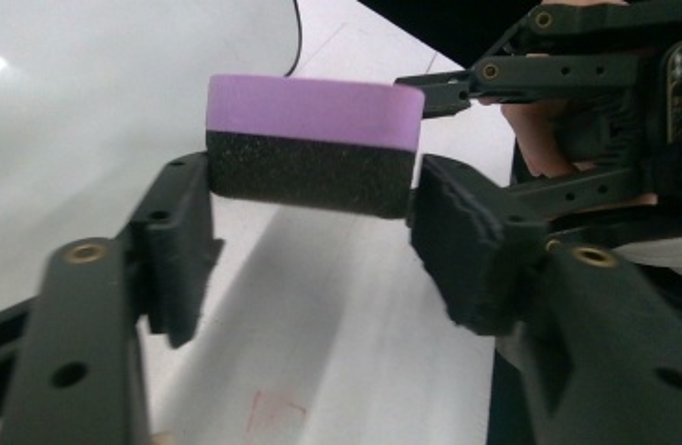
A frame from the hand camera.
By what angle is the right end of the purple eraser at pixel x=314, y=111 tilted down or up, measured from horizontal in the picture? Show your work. Ends: right x=420, y=120; left x=209, y=104
Result: 4° down.
